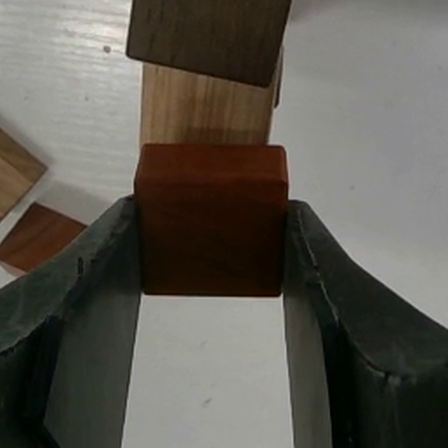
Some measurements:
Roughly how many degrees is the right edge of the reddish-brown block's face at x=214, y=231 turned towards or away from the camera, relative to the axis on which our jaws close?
Towards the camera by 1°.

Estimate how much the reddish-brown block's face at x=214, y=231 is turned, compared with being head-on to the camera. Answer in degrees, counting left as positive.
4

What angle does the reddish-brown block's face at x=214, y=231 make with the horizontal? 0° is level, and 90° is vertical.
4°.

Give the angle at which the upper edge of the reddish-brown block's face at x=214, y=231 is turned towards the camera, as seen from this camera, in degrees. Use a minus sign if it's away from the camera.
32

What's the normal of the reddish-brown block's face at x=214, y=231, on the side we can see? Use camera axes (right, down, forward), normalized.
x=-0.05, y=0.51, z=-0.86

